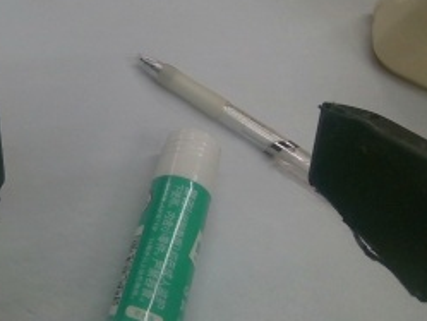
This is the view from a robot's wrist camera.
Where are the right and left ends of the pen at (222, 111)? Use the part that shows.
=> (315, 171) and (138, 57)
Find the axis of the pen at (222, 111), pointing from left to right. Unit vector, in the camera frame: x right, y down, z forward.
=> x=0.82, y=0.56, z=0.12
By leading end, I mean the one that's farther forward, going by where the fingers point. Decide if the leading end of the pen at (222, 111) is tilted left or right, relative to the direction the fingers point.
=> Left
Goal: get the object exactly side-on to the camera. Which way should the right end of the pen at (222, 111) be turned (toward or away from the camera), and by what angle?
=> Turn it toward the camera by 4°
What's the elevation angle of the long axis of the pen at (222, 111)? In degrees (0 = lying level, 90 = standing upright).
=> 0°
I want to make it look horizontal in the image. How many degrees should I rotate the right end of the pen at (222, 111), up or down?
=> Turn it up by 33°
